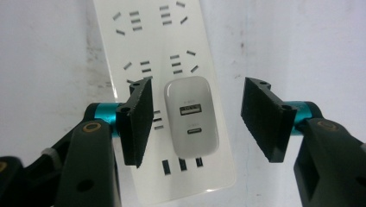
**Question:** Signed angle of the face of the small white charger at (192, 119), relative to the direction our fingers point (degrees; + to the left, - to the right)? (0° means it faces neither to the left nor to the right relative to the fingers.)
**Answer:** -3

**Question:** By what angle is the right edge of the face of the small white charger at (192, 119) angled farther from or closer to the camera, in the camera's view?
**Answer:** Farther by 6 deg

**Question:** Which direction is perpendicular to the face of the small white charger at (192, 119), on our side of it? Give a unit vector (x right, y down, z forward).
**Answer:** x=0.05, y=0.00, z=-1.00

